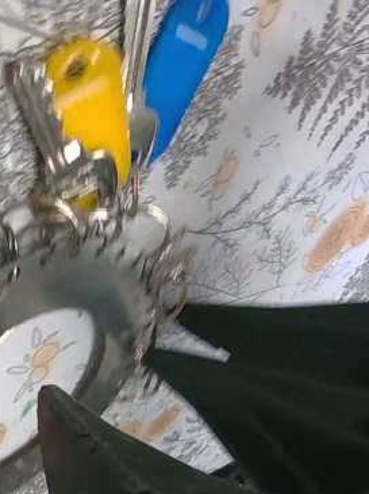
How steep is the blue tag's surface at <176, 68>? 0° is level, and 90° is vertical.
9°
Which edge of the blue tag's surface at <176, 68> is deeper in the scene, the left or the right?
the right edge
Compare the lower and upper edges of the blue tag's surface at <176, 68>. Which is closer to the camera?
the upper edge
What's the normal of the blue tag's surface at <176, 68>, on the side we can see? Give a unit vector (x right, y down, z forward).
[0.65, 0.51, -0.56]
